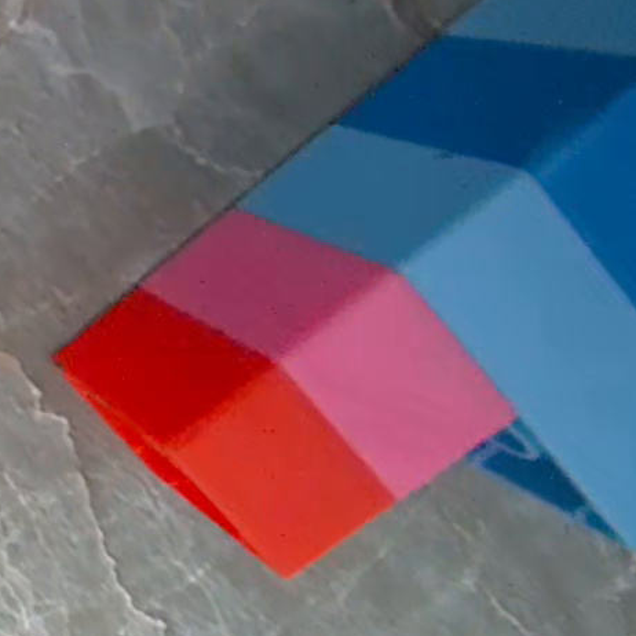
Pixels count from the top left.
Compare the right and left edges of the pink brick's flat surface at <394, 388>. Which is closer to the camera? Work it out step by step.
Normal (right, down, forward): [0.60, 0.34, -0.72]
Result: Left
